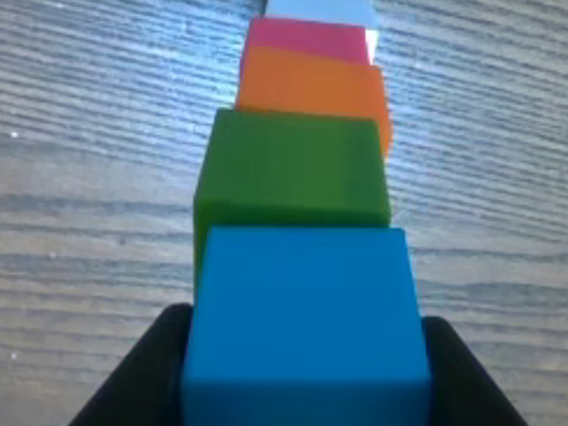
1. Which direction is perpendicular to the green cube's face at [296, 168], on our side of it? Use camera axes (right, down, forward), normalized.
[0.03, -0.77, -0.64]
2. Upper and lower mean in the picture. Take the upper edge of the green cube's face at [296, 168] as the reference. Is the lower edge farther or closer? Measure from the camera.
Closer.
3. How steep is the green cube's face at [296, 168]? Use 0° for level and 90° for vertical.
84 degrees.
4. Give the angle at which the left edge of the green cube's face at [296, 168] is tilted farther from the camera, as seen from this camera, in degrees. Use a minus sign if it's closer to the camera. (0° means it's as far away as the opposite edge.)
-4
